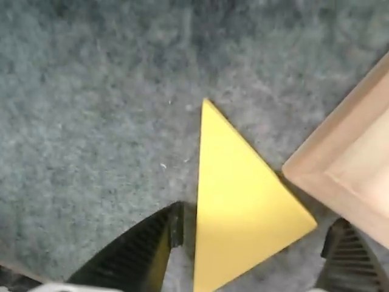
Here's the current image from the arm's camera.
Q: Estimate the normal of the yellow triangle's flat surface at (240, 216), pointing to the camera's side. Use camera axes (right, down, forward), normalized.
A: [-0.02, 0.45, -0.89]
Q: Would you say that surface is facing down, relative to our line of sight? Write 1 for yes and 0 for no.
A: 1
